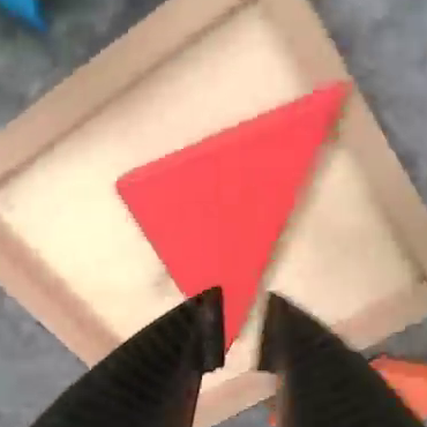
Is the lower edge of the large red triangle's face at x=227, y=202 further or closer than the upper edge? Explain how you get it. Normal (right, down, forward): (-0.03, 0.42, -0.91)
Result: Further.
